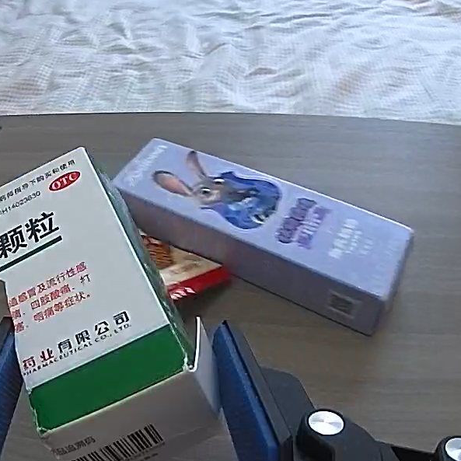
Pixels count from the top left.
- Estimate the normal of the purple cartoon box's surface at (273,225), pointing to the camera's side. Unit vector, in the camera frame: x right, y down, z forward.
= [-0.06, -0.64, -0.77]
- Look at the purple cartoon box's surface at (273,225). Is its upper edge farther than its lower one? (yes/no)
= yes
